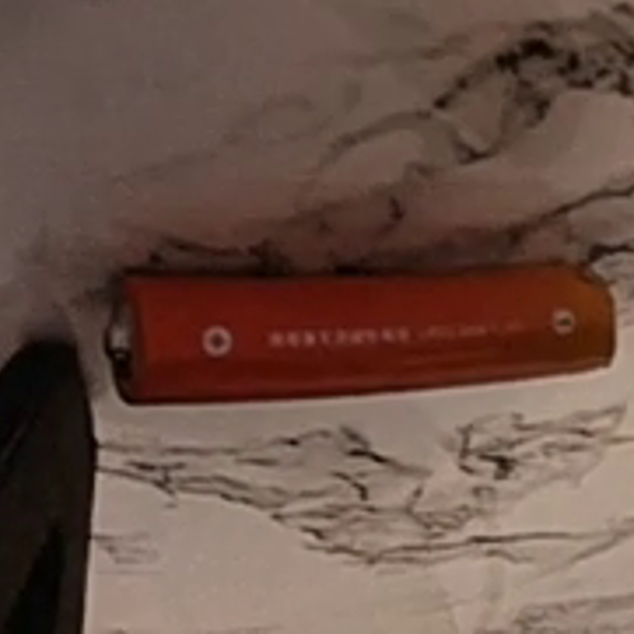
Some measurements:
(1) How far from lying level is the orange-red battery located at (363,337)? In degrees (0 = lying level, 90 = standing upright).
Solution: 0 deg
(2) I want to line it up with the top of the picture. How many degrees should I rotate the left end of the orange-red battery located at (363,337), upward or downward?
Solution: turn it 3 deg up
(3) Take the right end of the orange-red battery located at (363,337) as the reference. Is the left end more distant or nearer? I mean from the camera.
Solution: nearer
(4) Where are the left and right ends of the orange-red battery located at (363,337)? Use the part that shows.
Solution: (110,340) and (615,318)
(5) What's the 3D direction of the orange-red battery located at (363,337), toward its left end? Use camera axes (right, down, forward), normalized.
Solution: (-0.91, 0.02, -0.42)
